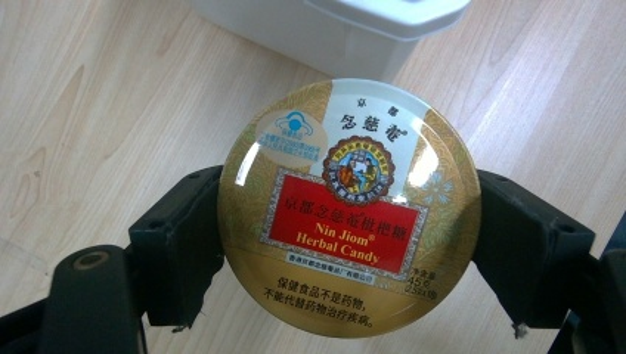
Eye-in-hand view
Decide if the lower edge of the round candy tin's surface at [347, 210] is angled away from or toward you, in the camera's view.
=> away
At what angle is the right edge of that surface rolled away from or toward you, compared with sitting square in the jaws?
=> 2 degrees toward
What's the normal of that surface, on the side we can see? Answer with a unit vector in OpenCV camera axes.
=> x=-0.03, y=0.09, z=-1.00
